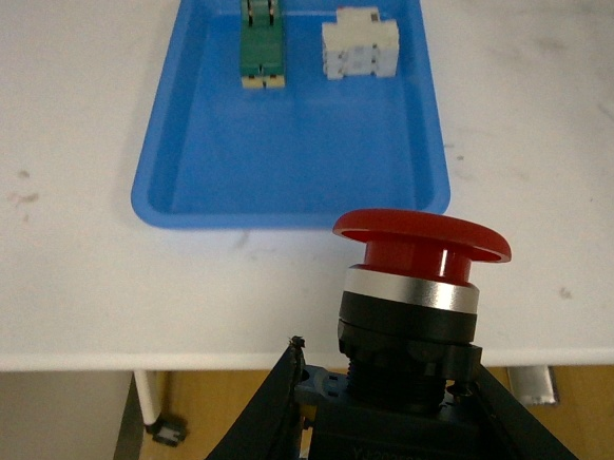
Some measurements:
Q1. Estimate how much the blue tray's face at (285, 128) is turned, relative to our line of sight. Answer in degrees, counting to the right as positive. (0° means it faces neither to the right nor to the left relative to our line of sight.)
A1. -7

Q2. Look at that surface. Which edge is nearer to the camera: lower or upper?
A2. lower

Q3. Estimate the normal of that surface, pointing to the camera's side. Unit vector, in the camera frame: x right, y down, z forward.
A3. (-0.06, -0.49, -0.87)

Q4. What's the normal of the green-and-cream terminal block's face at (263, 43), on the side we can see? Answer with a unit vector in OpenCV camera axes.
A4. (-0.08, -0.42, -0.91)

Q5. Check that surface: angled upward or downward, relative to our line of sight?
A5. up

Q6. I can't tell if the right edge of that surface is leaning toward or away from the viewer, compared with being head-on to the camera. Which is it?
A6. toward

